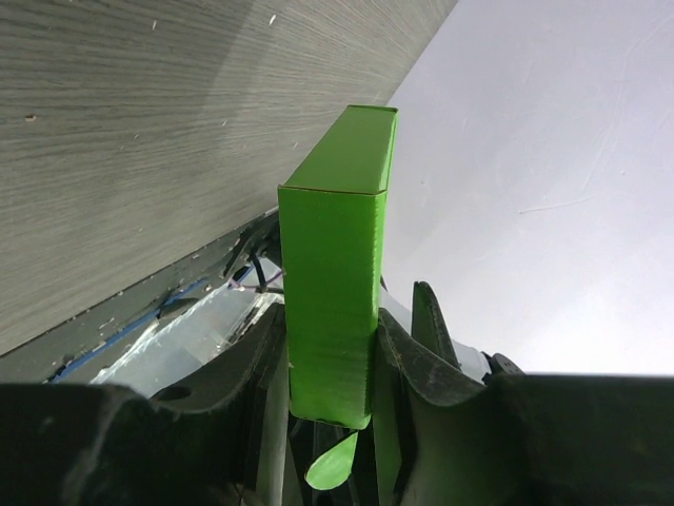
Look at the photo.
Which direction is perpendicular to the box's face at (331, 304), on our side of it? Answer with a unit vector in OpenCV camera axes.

(-0.13, 0.44, -0.89)

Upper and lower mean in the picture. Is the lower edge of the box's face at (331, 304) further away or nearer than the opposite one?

further away

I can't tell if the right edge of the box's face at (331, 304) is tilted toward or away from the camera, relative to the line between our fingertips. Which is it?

toward the camera

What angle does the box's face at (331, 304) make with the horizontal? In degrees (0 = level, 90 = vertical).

80°

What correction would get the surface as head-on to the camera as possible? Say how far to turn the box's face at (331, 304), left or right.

turn it 10° right

